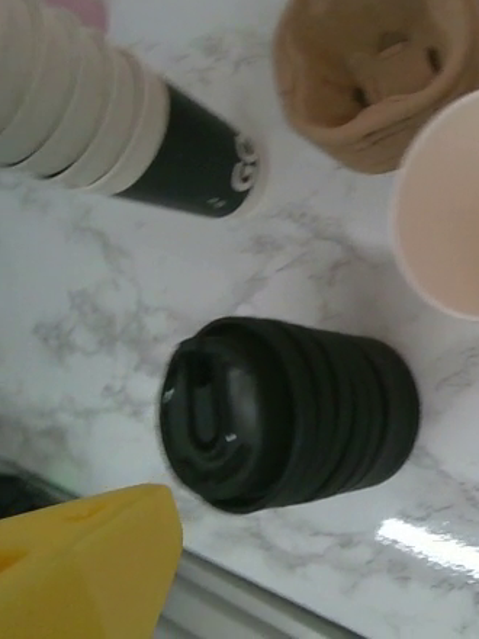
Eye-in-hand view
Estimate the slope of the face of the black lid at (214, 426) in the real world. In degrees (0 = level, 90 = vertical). 7°
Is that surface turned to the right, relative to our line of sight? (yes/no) no
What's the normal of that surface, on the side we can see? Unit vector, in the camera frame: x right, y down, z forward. [-0.75, 0.00, -0.66]
